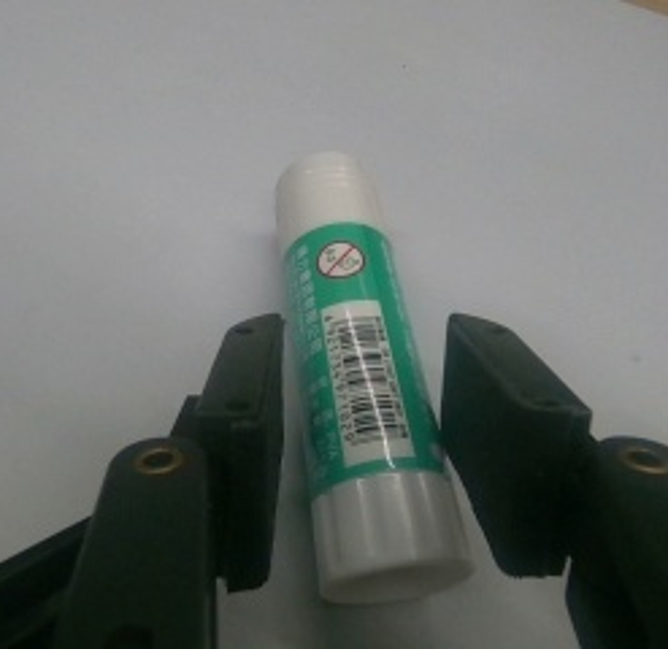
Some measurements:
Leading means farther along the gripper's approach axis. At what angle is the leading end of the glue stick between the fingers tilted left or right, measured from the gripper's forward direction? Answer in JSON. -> {"direction": "left", "degrees": 6}
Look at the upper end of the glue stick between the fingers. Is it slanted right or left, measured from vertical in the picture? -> left
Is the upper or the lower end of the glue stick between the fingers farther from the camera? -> upper
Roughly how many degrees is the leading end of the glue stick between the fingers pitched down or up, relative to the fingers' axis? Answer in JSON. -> {"direction": "up", "degrees": 36}
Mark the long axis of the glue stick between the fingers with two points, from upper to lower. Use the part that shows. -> (321, 153) and (400, 600)
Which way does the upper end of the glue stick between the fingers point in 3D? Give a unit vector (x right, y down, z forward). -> x=-0.12, y=-0.80, z=0.58
